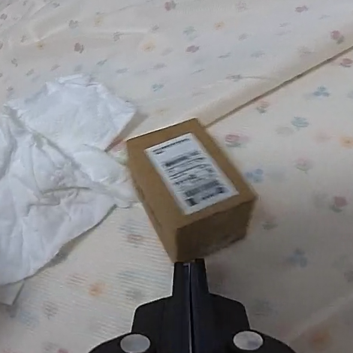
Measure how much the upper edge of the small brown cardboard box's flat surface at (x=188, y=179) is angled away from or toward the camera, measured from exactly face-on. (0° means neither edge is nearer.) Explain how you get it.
Normal (right, down, forward): (-0.07, -0.63, -0.78)
Result: 38 deg away
